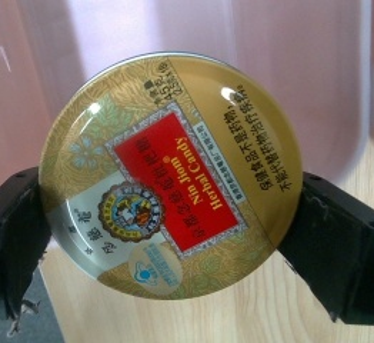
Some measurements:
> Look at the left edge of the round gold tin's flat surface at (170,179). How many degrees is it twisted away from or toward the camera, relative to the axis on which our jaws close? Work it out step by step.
Normal (right, down, forward): (0.12, 0.28, -0.95)
Line between the fingertips: (0.98, 0.01, 0.18)
Result: 3 degrees away.
